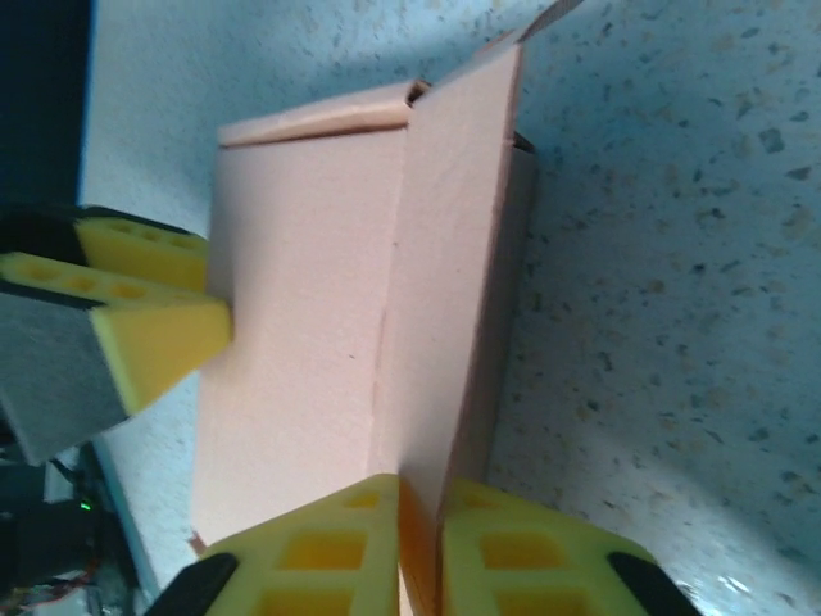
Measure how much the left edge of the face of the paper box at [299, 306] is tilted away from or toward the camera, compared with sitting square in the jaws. 47° away
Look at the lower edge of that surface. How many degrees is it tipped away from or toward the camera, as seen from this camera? 2° away
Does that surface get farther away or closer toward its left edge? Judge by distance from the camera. farther away
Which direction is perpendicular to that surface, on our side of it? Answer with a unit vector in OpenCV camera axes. [-0.74, 0.02, -0.67]
